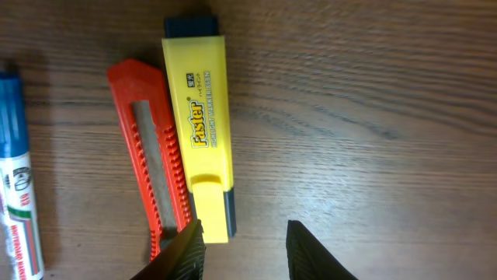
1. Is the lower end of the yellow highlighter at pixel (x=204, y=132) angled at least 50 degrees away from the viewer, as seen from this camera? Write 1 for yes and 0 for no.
0
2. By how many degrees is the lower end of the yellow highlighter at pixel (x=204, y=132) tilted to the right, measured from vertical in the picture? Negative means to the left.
7
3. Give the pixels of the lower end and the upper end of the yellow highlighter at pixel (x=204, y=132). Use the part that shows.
(x=218, y=243) and (x=189, y=17)
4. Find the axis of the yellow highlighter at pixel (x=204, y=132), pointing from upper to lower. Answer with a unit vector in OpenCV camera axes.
[0.05, 0.92, 0.39]
